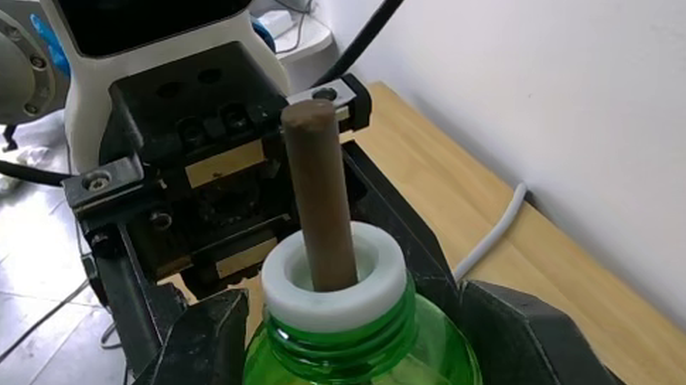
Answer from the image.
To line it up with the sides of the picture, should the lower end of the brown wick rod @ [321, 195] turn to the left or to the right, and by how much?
Turn it left by 9 degrees.
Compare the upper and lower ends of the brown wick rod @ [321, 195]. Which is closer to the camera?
Upper.
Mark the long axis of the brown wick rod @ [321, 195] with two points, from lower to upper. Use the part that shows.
[336, 290] and [305, 99]
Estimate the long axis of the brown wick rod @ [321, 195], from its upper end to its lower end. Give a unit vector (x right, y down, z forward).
[0.12, 0.90, 0.42]
